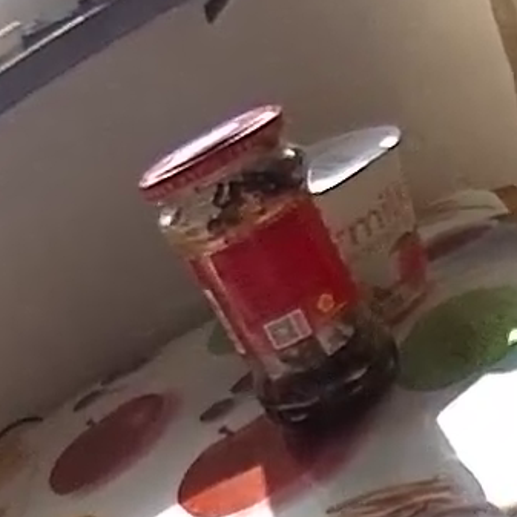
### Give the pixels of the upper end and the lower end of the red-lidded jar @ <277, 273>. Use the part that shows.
<207, 132> and <351, 415>

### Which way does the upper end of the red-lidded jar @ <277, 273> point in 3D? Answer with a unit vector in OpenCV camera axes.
x=-0.46, y=-0.86, z=-0.24

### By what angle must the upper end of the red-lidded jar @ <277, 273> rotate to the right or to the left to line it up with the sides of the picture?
turn it 27° right

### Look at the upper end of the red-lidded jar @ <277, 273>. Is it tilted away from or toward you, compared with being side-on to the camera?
toward

